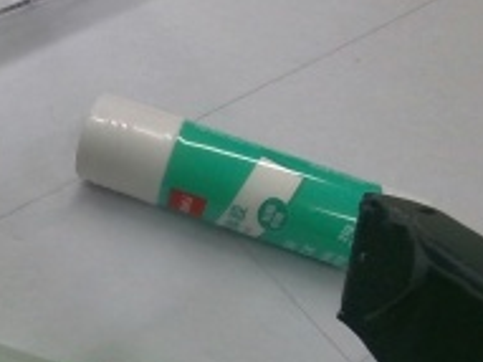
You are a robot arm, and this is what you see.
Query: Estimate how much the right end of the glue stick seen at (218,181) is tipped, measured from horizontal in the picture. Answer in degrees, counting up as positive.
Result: -18
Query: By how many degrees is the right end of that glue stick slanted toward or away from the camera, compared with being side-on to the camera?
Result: 0 deg
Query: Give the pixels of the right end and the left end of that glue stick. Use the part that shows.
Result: (363,230) and (81,135)
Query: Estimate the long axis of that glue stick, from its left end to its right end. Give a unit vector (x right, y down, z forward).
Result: (0.94, 0.33, 0.03)
